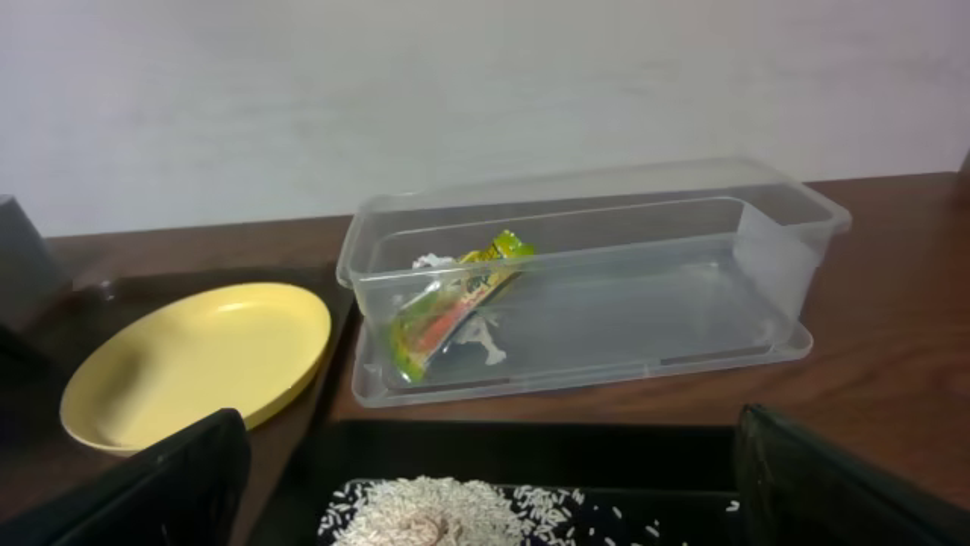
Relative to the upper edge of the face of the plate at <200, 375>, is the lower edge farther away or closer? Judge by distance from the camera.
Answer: closer
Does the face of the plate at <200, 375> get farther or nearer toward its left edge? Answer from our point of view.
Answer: farther
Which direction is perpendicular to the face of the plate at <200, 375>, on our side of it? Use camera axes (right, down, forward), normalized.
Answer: (-0.08, -0.85, -0.52)
